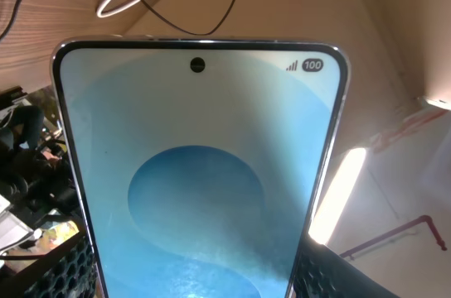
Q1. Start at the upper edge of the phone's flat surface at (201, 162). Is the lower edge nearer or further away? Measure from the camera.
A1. Further away

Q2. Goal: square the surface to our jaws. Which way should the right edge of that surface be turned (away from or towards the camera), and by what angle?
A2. Turn it 1 deg away from the camera

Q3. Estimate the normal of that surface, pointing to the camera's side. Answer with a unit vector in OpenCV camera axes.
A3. (0.07, 0.43, -0.90)

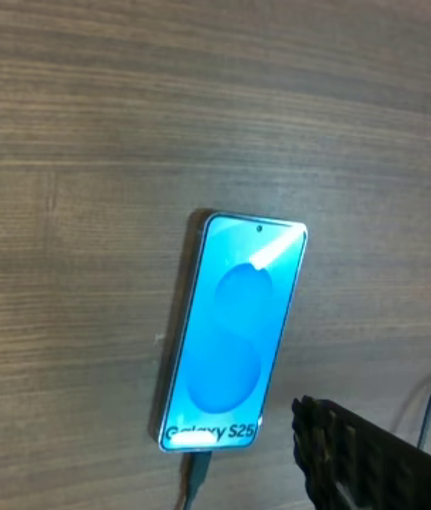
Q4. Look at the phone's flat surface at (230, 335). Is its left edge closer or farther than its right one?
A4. Closer

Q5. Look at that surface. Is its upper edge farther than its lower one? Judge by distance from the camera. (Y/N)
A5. N

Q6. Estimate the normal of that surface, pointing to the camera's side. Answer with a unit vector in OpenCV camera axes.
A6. (0.52, 0.22, -0.83)

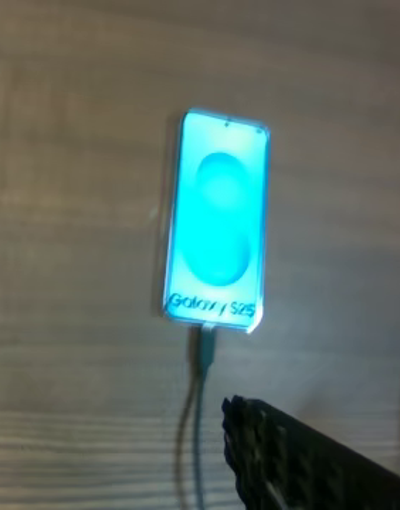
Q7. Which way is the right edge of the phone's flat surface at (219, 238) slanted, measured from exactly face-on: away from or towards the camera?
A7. Away

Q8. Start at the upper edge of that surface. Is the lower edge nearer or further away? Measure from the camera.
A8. Nearer

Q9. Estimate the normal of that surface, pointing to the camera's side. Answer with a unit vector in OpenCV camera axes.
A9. (0.50, -0.11, -0.86)

